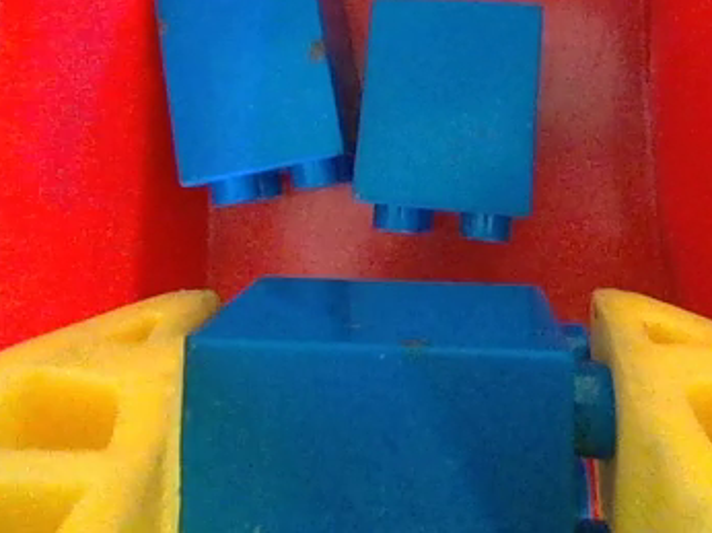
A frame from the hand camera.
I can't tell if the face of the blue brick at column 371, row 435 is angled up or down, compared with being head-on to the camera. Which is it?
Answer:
Down.
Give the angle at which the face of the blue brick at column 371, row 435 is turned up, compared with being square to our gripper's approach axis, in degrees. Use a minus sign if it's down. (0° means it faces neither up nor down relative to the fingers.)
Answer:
33
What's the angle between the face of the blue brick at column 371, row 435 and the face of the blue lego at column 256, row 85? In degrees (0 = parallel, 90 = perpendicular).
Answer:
7°.
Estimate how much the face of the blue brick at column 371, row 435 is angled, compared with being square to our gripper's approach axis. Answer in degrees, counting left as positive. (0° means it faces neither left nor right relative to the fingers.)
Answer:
1
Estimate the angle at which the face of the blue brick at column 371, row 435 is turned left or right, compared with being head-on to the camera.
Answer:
Left by 3°.
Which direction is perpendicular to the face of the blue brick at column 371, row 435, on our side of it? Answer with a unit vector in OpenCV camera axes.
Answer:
[-0.08, 0.16, -0.98]
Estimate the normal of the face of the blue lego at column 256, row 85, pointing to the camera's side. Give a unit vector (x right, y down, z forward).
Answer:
[-0.19, 0.10, -0.98]
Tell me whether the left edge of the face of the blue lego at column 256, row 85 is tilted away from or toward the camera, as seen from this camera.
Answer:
Away.
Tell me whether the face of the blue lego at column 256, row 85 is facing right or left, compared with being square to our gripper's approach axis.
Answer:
Left.
